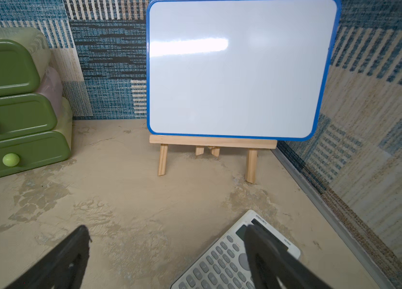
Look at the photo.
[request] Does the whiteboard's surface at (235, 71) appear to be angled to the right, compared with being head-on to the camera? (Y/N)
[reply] Y
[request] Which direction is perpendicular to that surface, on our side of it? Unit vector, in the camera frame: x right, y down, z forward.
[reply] [0.11, 0.25, -0.96]
